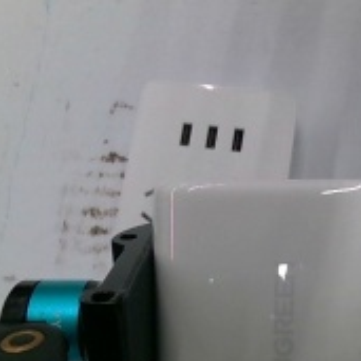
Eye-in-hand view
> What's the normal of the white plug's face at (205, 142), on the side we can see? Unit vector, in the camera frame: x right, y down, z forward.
(-0.20, -0.29, -0.94)
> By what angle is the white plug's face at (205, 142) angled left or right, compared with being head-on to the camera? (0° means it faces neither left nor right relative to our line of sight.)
9 degrees left
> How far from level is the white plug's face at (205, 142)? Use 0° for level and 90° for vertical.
0 degrees
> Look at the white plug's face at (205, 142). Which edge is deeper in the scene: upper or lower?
the upper edge
